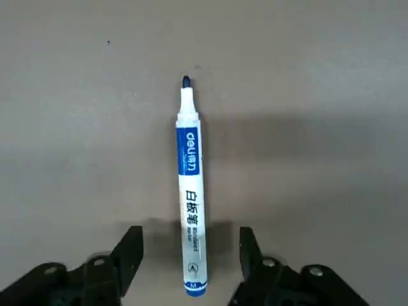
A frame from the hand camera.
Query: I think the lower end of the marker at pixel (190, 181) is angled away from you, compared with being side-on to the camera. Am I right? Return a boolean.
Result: true
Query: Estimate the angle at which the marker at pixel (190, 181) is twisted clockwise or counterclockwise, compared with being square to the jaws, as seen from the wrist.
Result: 2 deg counterclockwise
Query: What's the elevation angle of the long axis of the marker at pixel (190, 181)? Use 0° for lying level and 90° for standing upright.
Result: 1 deg
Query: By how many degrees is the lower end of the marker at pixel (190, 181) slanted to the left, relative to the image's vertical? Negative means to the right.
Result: -3
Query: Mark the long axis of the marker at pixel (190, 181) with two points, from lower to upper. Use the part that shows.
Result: (196, 296) and (185, 76)
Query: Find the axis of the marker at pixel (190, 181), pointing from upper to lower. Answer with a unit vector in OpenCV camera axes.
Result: (0.04, 1.00, 0.09)
